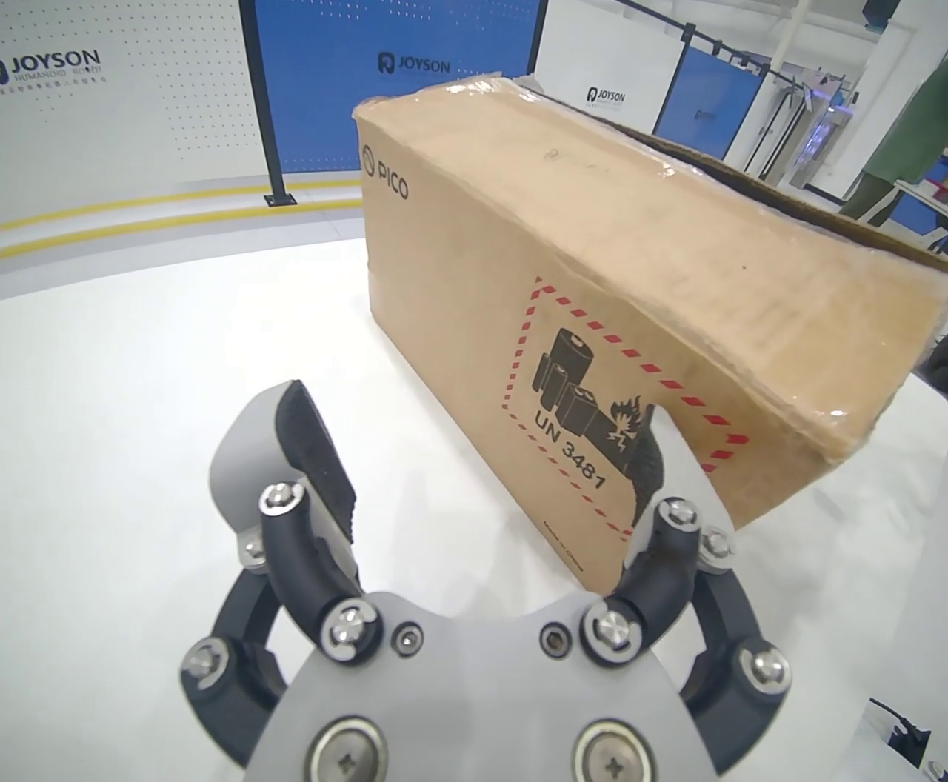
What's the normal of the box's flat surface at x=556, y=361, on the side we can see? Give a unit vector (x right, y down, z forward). [-0.80, 0.36, -0.48]
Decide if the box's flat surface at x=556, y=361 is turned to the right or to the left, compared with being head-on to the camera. to the left
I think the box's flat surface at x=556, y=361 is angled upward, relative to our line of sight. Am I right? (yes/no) no
